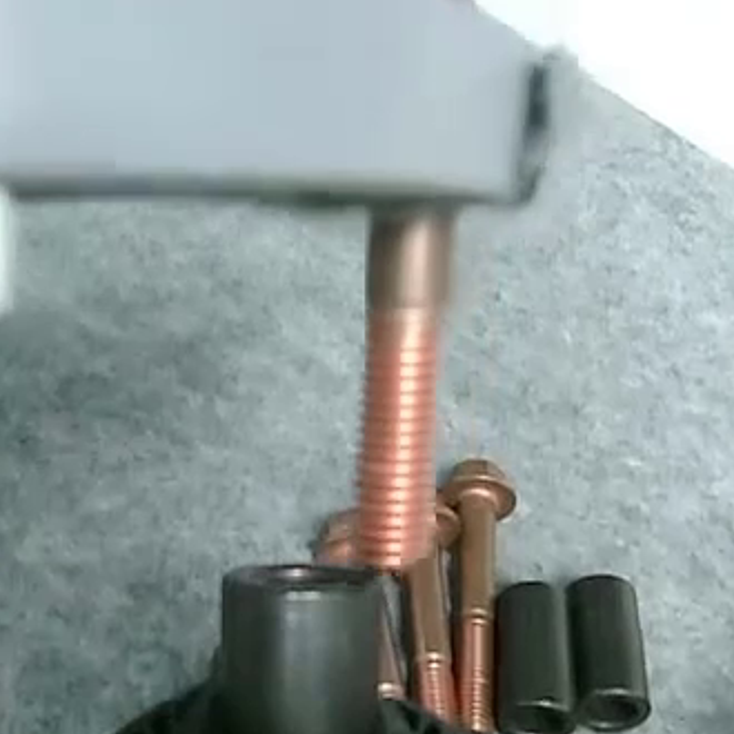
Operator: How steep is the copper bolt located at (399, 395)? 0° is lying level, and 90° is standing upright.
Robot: 55°
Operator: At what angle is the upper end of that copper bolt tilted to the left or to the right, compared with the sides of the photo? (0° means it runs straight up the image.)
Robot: 4° right
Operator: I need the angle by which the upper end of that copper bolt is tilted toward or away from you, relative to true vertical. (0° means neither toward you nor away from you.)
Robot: 31° away
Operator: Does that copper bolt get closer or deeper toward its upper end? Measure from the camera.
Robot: Closer
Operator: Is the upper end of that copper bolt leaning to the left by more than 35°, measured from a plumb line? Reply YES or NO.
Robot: NO
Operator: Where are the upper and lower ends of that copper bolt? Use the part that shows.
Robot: (411, 210) and (388, 570)
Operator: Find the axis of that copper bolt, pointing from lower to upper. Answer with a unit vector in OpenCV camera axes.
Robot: [0.05, -0.99, -0.14]
